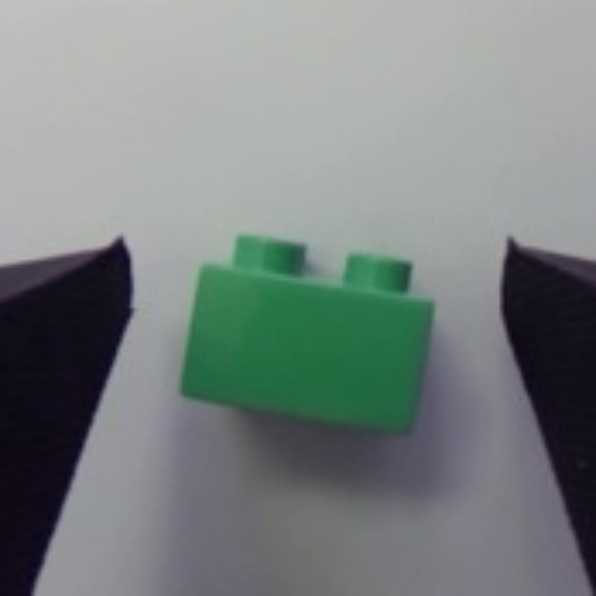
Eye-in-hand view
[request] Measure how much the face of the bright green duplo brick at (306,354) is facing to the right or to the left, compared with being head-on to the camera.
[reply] Left by 3°
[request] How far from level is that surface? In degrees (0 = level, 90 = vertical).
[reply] 1°
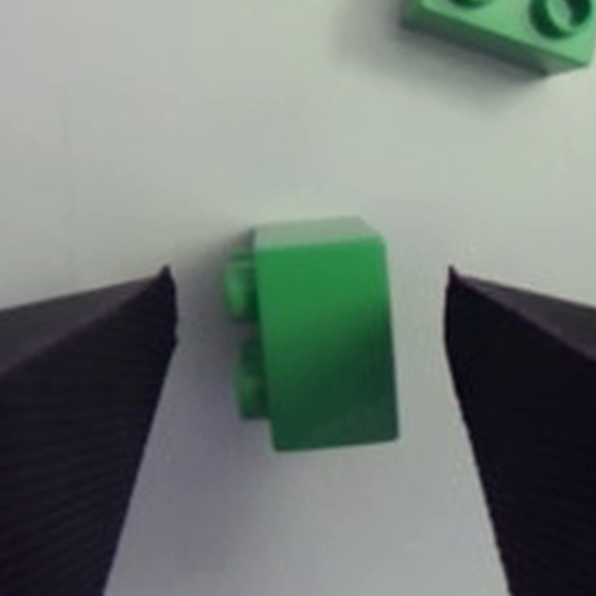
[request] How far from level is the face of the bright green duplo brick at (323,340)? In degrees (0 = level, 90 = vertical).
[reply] 3°
